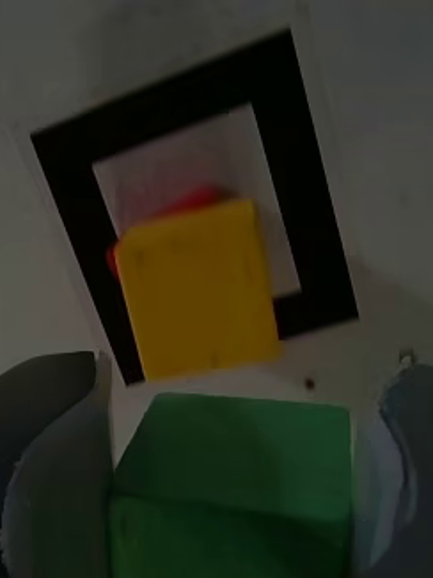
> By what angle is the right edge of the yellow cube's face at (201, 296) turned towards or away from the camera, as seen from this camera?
3 degrees away
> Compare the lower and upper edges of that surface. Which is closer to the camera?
upper
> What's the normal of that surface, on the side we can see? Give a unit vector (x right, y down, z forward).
[0.06, 0.15, -0.99]
